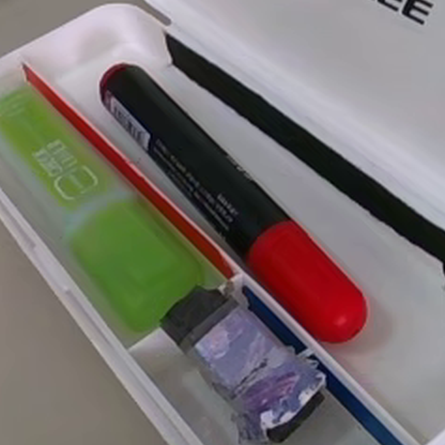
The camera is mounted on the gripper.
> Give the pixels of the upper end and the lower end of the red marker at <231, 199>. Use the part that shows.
<110, 68> and <355, 335>
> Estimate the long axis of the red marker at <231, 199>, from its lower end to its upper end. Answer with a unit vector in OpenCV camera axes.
x=-0.56, y=-0.64, z=0.53
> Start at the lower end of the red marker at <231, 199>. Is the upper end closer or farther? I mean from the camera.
farther
